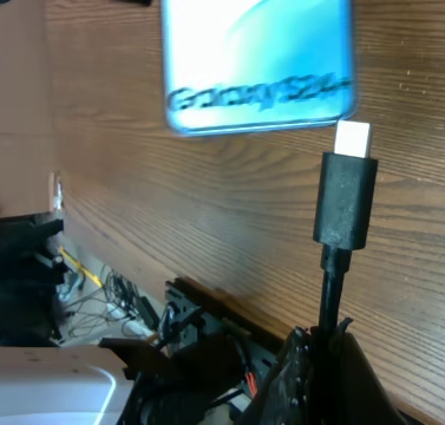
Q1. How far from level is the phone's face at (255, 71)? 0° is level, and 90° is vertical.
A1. 30 deg.

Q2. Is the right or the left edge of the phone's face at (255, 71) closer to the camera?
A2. The right edge.

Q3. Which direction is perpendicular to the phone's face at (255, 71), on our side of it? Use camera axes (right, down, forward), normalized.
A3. (-0.39, 0.10, -0.91)

